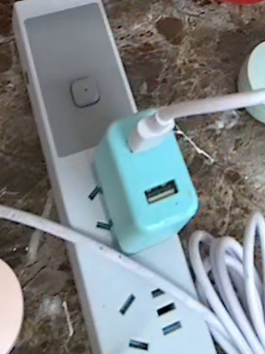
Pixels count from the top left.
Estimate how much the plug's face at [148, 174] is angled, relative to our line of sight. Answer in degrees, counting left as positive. -13
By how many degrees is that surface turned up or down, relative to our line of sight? Up by 13 degrees.
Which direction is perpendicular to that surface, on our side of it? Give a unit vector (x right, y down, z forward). x=0.20, y=-0.22, z=-0.95
